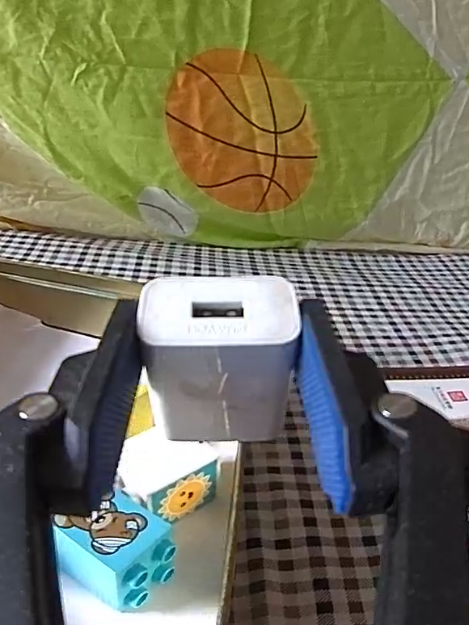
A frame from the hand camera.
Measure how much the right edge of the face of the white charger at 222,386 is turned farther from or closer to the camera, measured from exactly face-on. farther by 2°
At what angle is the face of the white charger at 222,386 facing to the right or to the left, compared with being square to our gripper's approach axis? 0°
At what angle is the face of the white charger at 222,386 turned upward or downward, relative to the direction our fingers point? down by 19°
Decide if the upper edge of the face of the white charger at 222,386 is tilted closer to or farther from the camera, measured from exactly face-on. closer
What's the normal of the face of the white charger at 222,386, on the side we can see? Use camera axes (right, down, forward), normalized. x=0.04, y=0.75, z=-0.66
